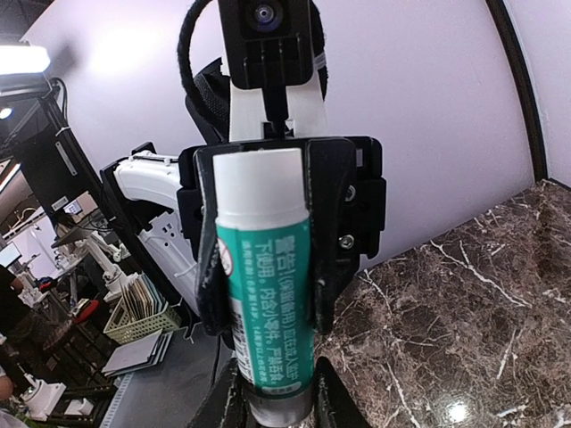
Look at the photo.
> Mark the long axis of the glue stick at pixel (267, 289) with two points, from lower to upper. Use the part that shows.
(283, 427) and (254, 151)
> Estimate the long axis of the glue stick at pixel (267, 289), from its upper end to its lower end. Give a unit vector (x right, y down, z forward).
[0.08, 0.97, 0.21]
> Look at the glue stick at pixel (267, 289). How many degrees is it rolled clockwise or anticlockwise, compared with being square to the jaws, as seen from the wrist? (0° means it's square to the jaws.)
5 deg anticlockwise
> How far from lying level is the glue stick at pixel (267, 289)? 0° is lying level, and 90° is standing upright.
66 deg
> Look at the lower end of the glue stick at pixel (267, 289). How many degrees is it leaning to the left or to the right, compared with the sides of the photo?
6 deg to the right
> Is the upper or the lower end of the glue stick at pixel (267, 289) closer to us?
The upper end
